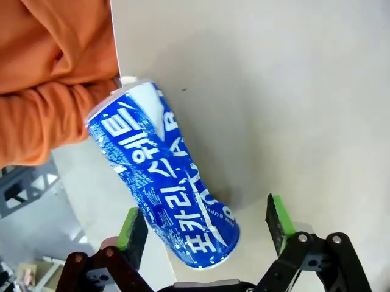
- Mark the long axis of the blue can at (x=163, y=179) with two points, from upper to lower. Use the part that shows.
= (x=112, y=93) and (x=219, y=262)
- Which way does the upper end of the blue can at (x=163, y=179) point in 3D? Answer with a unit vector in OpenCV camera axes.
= [-0.50, -0.85, -0.13]
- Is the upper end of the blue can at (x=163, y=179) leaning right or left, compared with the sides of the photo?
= Left
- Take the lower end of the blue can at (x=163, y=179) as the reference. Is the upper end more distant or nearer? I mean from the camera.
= Nearer
